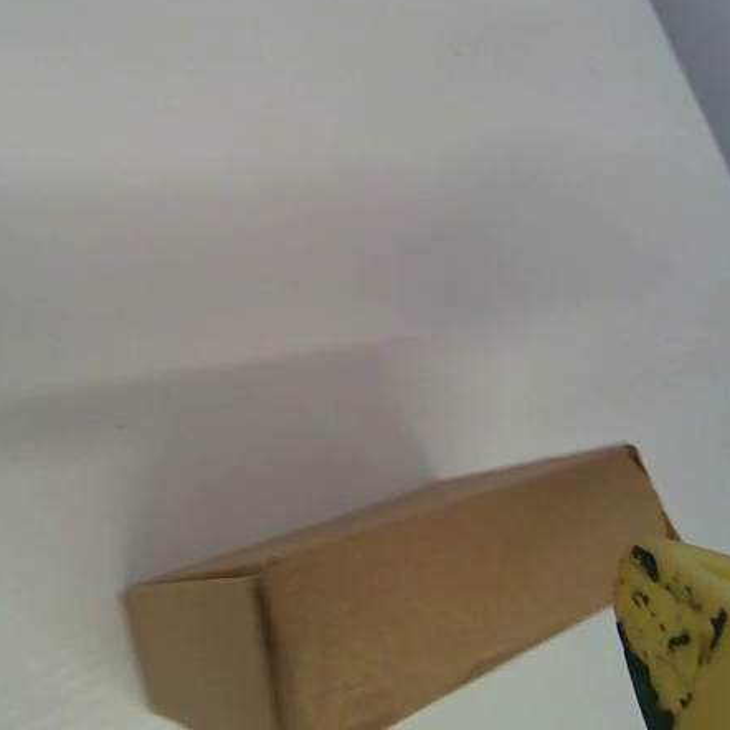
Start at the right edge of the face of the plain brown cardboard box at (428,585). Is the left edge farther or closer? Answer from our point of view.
Closer.
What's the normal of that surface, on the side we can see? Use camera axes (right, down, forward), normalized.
x=0.59, y=-0.28, z=-0.76
